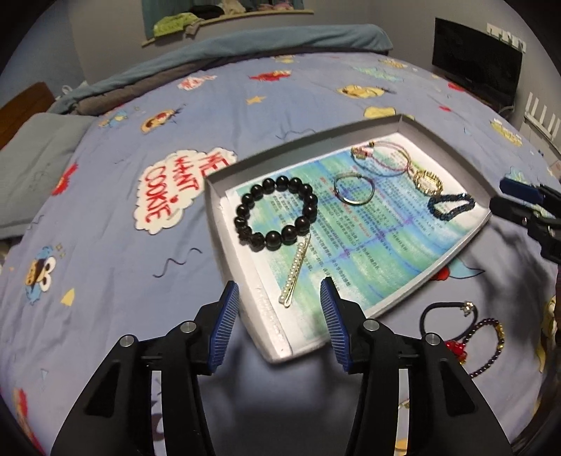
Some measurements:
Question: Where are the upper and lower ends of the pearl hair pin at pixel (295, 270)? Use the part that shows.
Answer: (307, 233) and (282, 306)

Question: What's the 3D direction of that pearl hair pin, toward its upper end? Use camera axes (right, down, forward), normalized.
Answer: (0.32, -0.76, 0.56)

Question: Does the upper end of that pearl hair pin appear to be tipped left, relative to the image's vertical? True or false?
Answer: False.

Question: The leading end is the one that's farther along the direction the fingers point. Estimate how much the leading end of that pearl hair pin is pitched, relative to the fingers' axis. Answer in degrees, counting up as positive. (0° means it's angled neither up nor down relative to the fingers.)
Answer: 40

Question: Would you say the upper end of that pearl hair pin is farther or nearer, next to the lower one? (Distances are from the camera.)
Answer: Farther.

